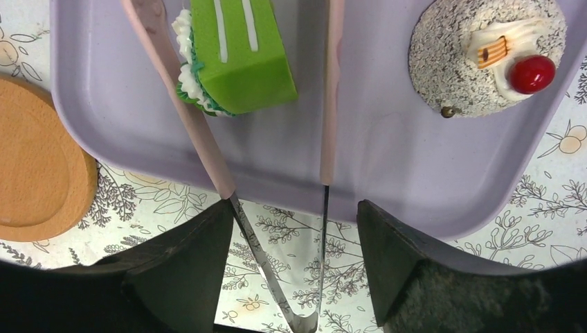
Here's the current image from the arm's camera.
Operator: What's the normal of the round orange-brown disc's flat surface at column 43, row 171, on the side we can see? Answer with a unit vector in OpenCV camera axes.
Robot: (-0.03, 0.30, -0.95)
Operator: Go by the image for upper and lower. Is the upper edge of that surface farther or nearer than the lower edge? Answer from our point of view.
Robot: nearer
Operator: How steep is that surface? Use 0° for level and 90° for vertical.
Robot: 1 degree
